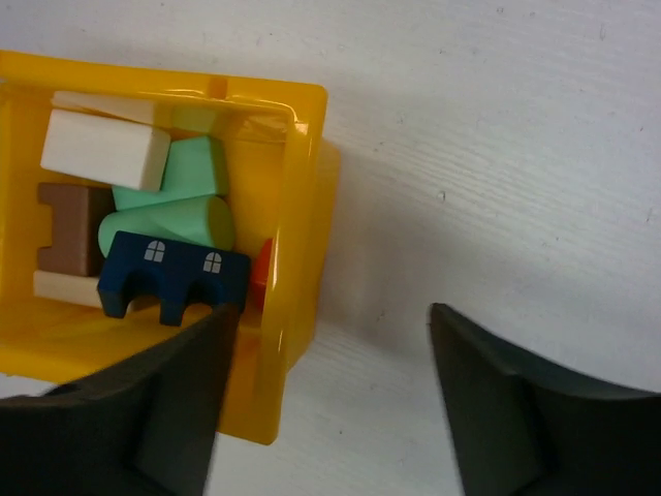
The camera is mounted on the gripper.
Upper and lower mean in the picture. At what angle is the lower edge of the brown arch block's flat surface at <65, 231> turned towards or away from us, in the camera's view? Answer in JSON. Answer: {"direction": "away", "degrees": 1}
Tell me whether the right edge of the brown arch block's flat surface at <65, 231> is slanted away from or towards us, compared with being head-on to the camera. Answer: towards
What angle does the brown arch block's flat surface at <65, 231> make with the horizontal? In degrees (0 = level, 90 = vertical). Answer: 5 degrees
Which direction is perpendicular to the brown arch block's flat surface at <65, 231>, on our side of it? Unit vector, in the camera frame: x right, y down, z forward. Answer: x=-0.19, y=0.04, z=-0.98
